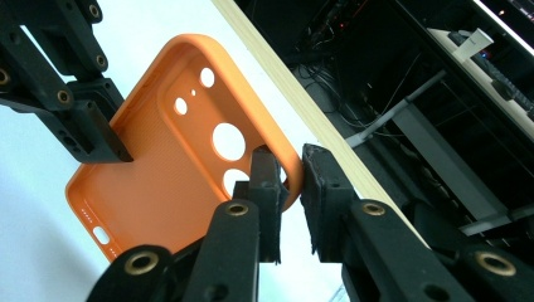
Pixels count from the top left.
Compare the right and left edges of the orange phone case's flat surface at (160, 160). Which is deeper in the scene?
The left edge

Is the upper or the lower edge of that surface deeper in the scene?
The lower edge

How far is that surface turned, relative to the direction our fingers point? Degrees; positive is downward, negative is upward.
2

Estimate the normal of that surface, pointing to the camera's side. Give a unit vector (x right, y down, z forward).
x=-0.34, y=0.32, z=-0.89

